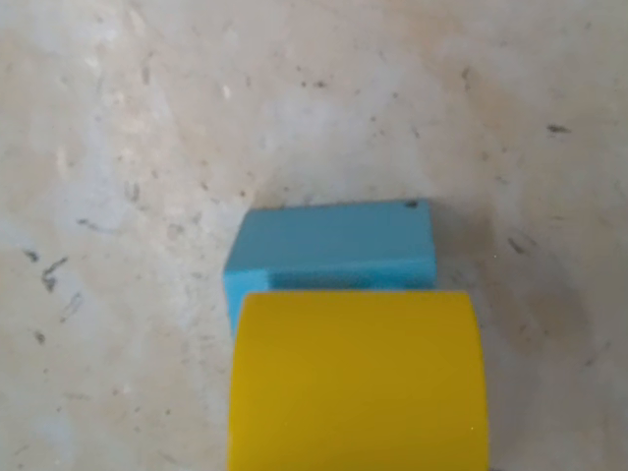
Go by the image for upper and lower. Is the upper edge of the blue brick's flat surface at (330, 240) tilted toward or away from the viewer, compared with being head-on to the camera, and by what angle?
Away from the viewer by 60°
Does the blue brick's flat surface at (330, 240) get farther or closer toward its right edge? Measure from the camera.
Closer
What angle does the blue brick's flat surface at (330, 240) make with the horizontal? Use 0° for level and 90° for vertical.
88°
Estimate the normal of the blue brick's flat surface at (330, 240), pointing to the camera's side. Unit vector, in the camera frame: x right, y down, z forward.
[-0.10, -0.86, -0.50]
